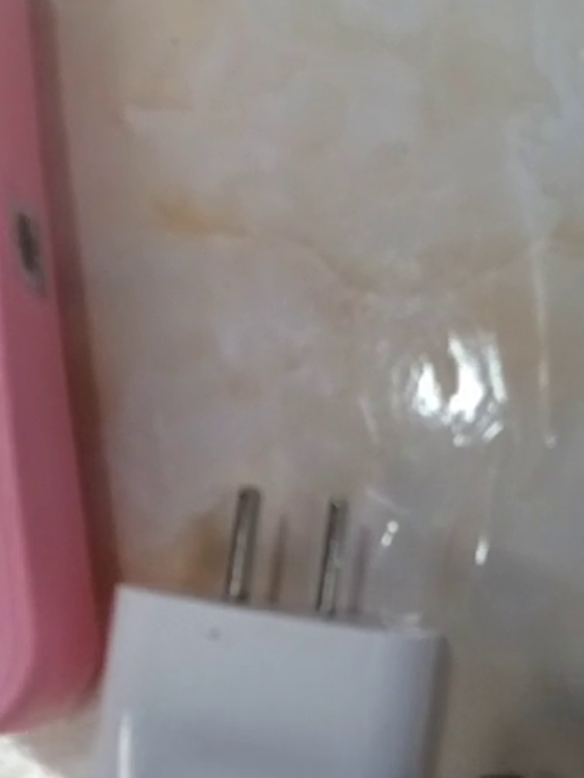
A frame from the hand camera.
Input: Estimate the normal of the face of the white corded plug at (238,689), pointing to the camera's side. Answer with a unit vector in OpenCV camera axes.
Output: x=-0.24, y=-0.21, z=-0.95
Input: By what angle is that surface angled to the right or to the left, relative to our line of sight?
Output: 17° left
